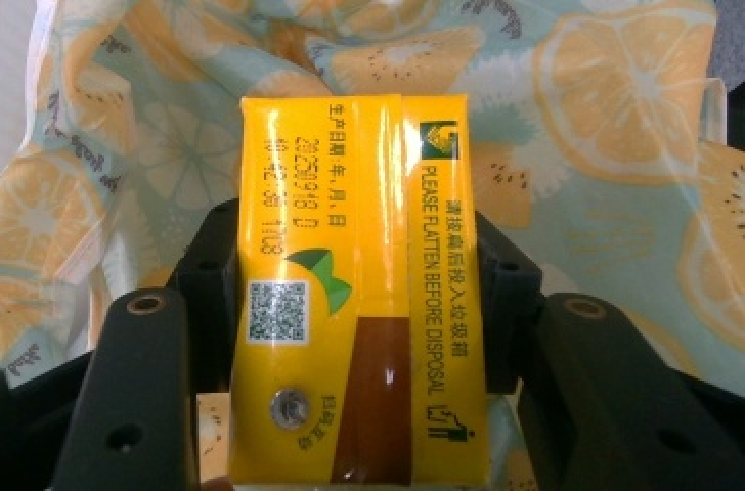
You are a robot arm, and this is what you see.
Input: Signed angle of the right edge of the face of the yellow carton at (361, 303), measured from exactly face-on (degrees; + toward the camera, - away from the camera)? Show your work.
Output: Normal (right, down, forward): (0.10, -0.20, -0.97)
Result: -4
